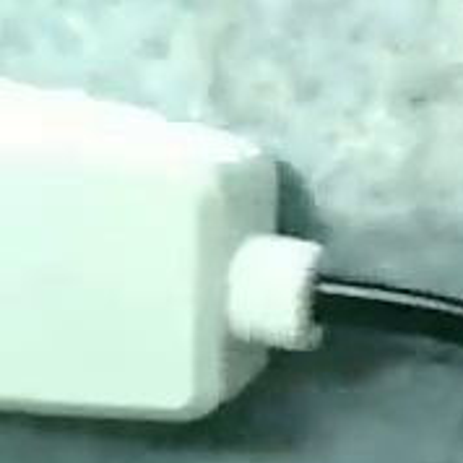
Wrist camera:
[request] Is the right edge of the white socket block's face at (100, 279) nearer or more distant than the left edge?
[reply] nearer
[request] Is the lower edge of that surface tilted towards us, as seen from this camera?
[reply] no
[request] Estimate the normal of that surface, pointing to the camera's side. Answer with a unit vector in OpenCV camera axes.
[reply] (-0.34, 0.10, -0.93)
